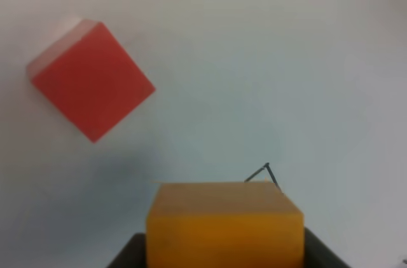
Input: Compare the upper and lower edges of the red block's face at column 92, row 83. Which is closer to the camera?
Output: Upper.
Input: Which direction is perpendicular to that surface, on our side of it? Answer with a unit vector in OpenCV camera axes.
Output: (0.46, 0.27, -0.85)
